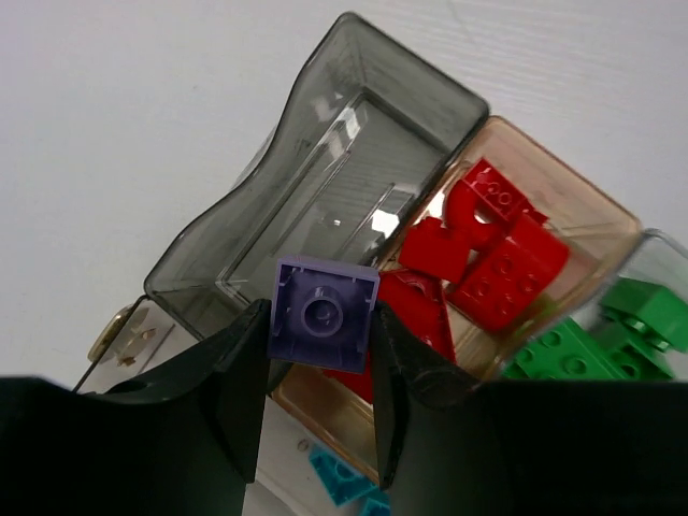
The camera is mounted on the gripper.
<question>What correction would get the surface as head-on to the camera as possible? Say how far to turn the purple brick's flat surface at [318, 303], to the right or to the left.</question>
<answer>Turn it 4 deg right</answer>
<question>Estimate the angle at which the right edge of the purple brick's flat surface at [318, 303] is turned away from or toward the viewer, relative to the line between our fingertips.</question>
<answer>1 deg toward</answer>
